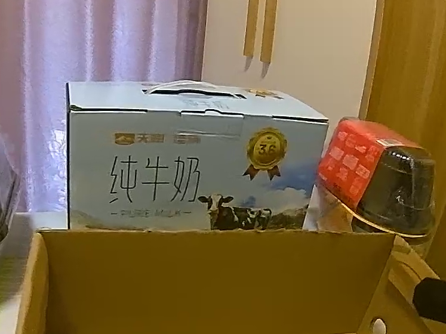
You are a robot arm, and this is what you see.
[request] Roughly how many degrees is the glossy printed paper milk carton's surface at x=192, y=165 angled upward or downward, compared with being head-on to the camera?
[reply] down by 22°
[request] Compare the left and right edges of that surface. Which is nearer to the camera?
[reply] left
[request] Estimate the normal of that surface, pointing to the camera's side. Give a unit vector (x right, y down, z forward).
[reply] (0.33, 0.37, -0.87)
